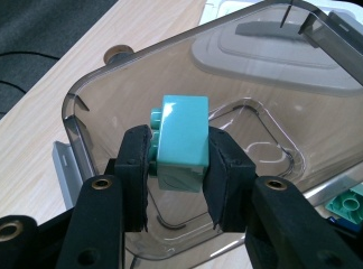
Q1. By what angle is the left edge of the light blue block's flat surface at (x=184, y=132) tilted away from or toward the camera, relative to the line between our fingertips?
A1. 3 deg away

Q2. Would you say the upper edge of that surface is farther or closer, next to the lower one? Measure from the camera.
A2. farther

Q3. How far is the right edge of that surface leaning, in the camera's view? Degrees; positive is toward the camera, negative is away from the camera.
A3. -4

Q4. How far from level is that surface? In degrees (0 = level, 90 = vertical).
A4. 5 deg

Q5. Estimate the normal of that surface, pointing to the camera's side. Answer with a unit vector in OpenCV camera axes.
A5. (0.05, -0.49, -0.87)

